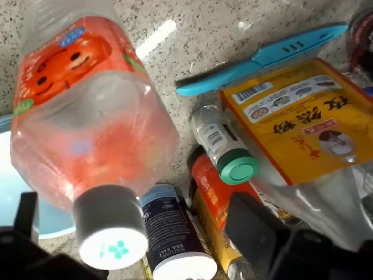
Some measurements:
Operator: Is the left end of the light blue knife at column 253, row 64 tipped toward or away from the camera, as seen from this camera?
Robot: toward the camera
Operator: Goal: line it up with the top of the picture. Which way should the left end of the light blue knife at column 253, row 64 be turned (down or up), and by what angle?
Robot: turn it up by 23 deg
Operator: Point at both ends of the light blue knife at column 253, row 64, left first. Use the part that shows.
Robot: column 179, row 96 and column 346, row 23
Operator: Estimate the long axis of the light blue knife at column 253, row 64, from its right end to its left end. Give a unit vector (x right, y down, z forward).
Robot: [-0.91, 0.38, -0.14]
